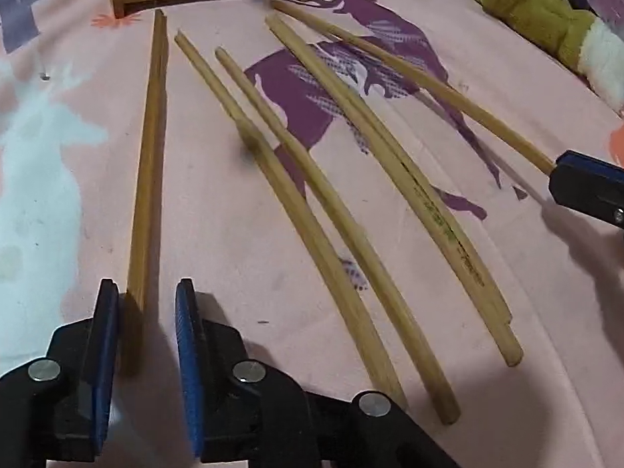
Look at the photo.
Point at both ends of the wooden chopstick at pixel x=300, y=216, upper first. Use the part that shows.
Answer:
x=179, y=32 and x=400, y=409
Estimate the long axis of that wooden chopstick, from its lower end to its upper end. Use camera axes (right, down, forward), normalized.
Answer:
x=-0.48, y=-0.80, z=0.36
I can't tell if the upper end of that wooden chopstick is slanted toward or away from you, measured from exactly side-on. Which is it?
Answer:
away from me
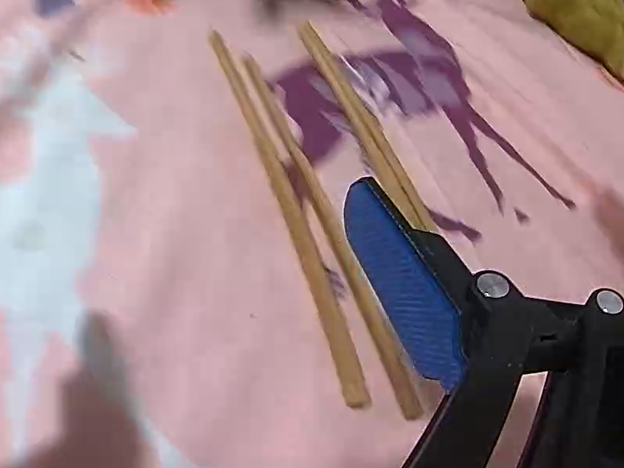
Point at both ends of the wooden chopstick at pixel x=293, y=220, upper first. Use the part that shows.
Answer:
x=214, y=31 and x=363, y=407
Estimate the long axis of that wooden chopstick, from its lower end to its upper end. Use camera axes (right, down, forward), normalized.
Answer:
x=-0.37, y=-0.86, z=0.37
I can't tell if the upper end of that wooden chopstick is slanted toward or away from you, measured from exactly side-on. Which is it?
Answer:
away from me
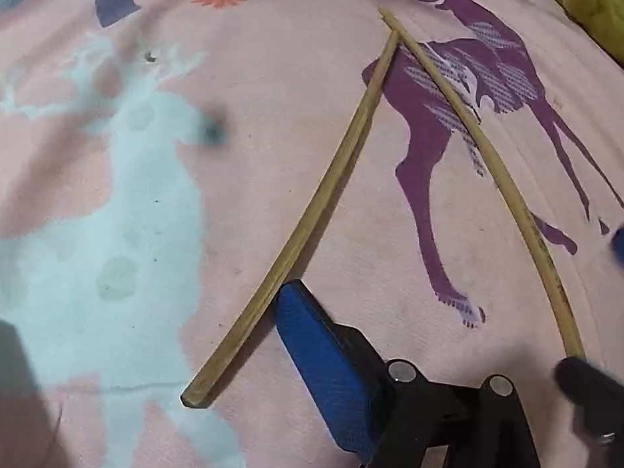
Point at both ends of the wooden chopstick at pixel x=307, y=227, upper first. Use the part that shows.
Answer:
x=396, y=32 and x=184, y=405
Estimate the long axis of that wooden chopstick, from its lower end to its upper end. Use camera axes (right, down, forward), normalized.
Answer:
x=0.43, y=-0.74, z=0.51
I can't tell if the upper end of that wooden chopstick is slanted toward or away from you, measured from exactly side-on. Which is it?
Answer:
away from me
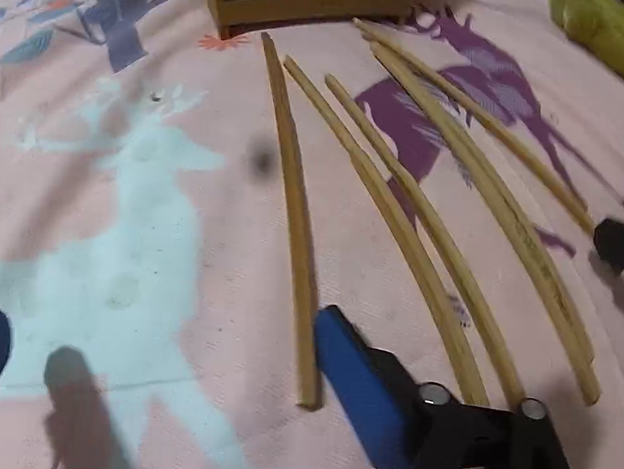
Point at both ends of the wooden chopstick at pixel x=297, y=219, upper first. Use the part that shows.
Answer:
x=267, y=31 and x=307, y=409
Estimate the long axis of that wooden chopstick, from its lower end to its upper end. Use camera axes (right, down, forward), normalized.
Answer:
x=-0.11, y=-0.84, z=0.53
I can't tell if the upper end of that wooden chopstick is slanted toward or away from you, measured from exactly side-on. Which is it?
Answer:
away from me
